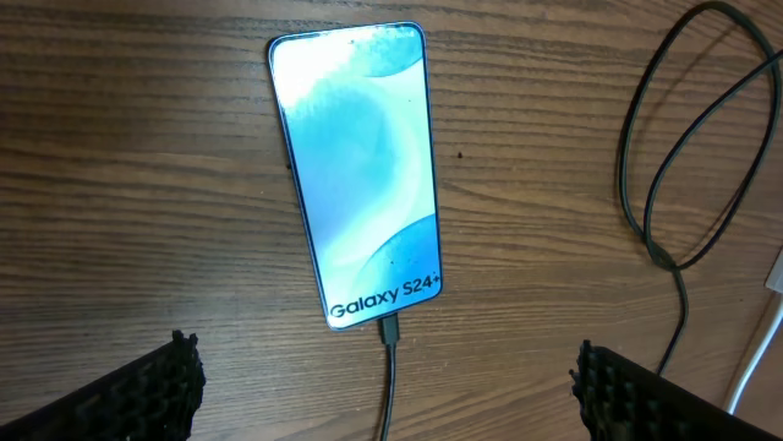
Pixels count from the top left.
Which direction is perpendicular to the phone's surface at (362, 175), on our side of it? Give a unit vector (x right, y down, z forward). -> (0.35, 0.34, -0.87)
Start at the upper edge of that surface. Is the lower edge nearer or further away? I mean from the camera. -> further away
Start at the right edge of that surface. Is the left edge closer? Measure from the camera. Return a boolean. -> true
